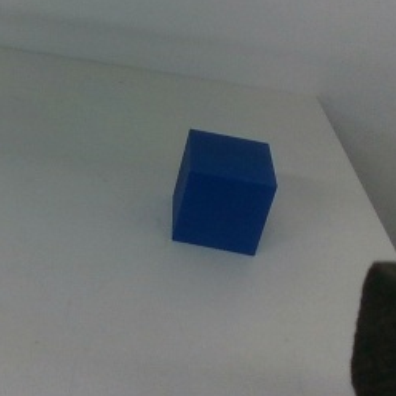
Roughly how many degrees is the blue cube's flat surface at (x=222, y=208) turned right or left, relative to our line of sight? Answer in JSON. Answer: {"direction": "left", "degrees": 4}
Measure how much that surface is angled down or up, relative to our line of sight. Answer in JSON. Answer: {"direction": "down", "degrees": 45}
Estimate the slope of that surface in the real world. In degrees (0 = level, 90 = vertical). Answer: 78°.
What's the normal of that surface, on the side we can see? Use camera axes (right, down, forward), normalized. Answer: (-0.07, 0.70, -0.71)
